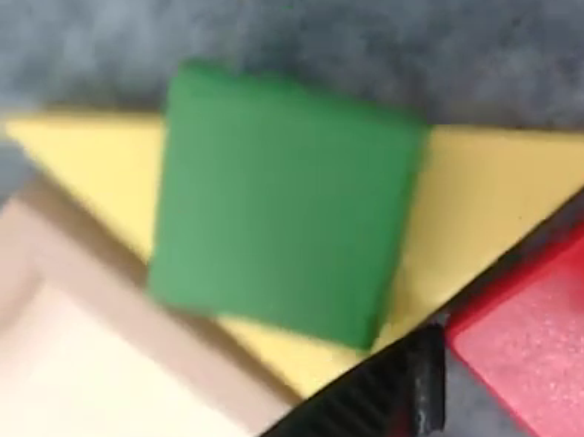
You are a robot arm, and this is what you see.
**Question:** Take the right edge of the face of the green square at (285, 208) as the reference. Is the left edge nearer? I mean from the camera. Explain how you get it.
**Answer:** Normal (right, down, forward): (-0.30, 0.34, -0.89)
Result: No

